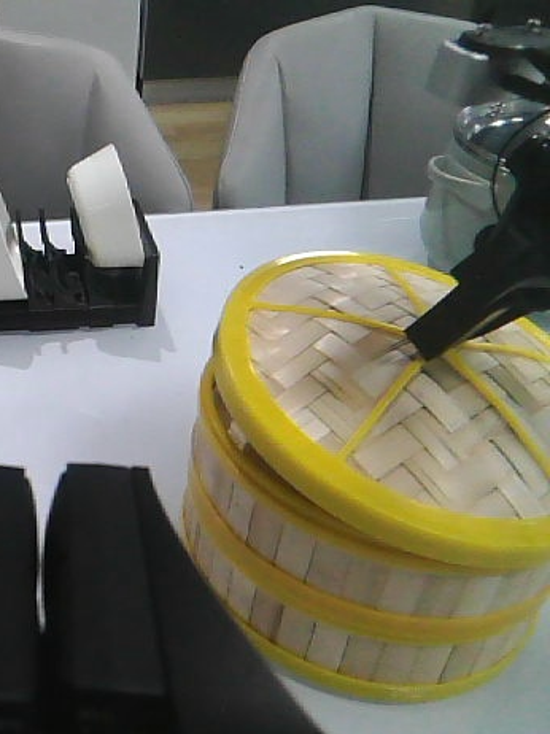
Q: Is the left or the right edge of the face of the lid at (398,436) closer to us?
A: the left edge
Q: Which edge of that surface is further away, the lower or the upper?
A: the upper edge
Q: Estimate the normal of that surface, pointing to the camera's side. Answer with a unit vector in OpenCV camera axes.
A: (0.18, -0.64, -0.75)
